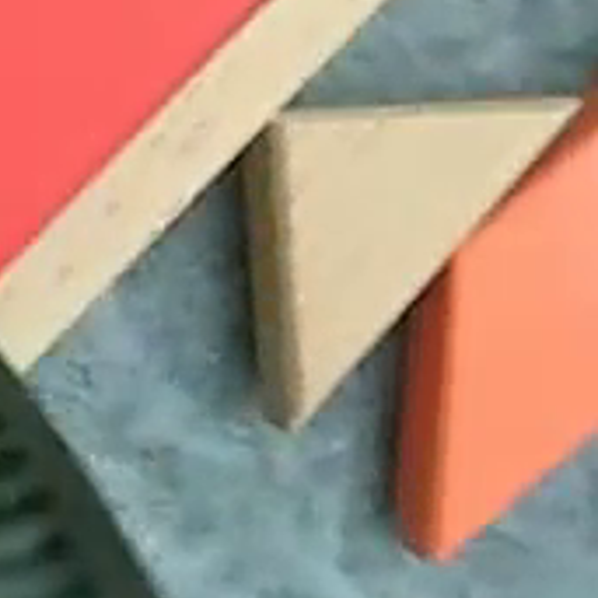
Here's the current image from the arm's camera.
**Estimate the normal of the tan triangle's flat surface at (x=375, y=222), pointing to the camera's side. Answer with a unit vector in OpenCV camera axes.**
x=0.45, y=0.21, z=-0.87

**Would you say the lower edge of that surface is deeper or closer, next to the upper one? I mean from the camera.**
Deeper.

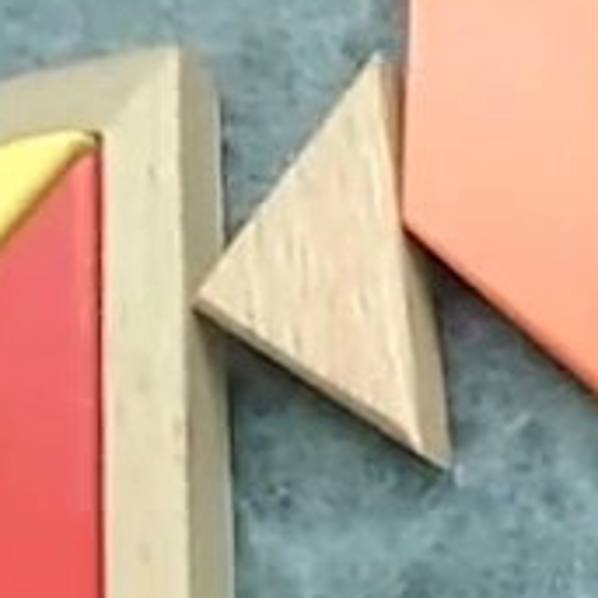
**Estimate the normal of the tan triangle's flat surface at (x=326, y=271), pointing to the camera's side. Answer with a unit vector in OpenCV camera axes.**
x=-0.47, y=-0.39, z=-0.79

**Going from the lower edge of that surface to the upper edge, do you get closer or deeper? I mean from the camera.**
Deeper.

